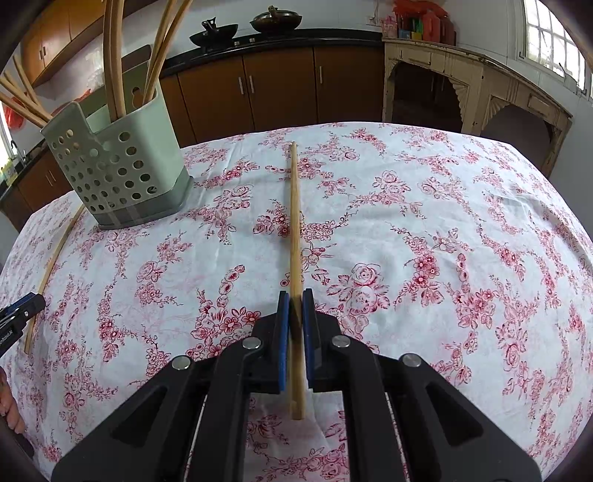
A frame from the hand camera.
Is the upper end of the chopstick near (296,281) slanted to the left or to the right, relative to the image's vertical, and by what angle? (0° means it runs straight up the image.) to the left by 1°
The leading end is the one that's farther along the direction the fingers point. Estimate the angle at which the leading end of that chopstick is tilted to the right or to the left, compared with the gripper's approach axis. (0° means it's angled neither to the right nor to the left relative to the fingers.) to the left by 1°
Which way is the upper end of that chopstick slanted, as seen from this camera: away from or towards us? away from us
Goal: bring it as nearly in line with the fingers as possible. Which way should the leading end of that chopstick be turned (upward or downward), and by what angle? turn it downward by 35°
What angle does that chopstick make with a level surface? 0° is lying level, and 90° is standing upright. 0°
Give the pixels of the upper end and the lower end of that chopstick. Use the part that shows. (294,141) and (298,419)
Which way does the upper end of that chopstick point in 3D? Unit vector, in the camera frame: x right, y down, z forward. x=-0.01, y=-0.76, z=0.65
